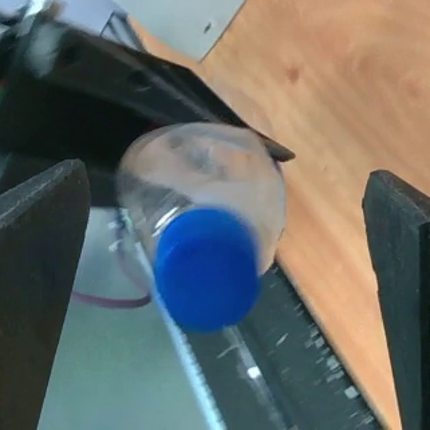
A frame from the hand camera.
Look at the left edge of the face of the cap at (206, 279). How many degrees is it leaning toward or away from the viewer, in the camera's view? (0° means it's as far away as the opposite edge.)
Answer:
toward the viewer by 3 degrees
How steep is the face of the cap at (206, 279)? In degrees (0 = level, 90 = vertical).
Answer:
61 degrees
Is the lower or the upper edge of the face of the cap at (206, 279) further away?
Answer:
the lower edge
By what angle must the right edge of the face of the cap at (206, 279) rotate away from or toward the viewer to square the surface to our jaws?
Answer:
turn it toward the viewer by 7 degrees
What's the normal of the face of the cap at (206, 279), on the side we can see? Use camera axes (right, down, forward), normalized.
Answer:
(0.06, 0.35, -0.93)
